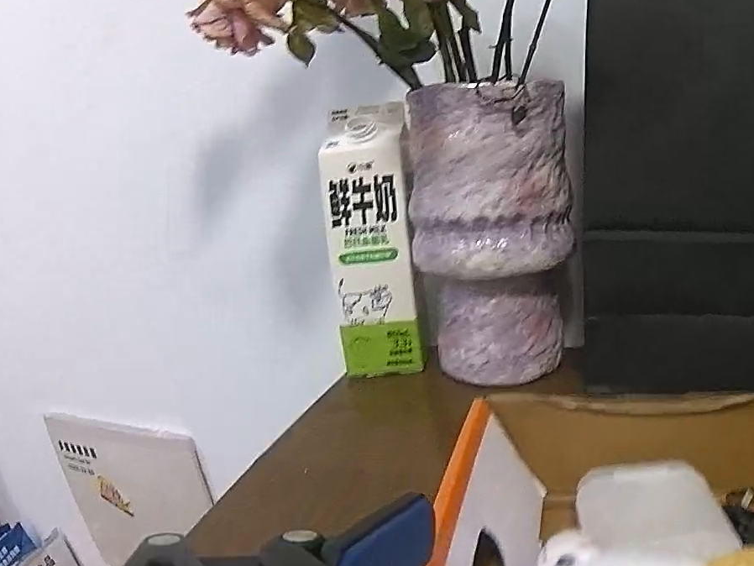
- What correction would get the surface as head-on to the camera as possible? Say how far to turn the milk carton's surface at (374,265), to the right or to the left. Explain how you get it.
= Normal (right, down, forward): (-0.20, 0.25, -0.95)
Result: Turn it 12° to the right.
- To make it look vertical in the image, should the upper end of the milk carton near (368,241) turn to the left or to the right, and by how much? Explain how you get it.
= Ends: upper (357,105); lower (386,377)
Result: Turn it 6° to the right.
